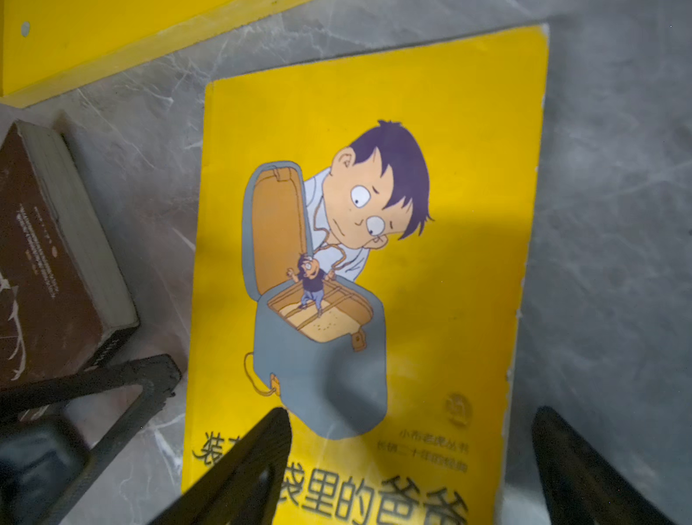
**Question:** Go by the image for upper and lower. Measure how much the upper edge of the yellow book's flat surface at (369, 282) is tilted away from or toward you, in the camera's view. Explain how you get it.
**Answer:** Normal (right, down, forward): (-0.53, 0.00, -0.85)
Result: Toward by 4°.

